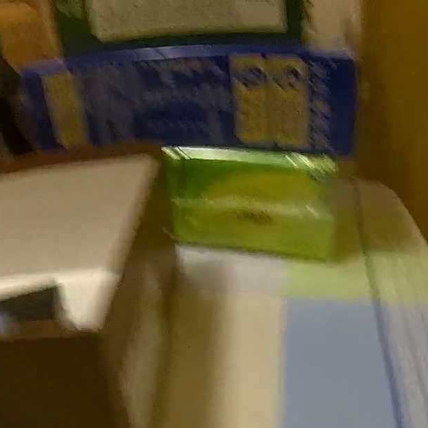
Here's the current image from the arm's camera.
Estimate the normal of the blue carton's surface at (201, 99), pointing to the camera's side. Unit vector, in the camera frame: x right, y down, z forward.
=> (-0.22, 0.40, -0.89)
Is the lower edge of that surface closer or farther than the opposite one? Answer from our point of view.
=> Farther
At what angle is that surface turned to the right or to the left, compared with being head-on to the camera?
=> 14 degrees left
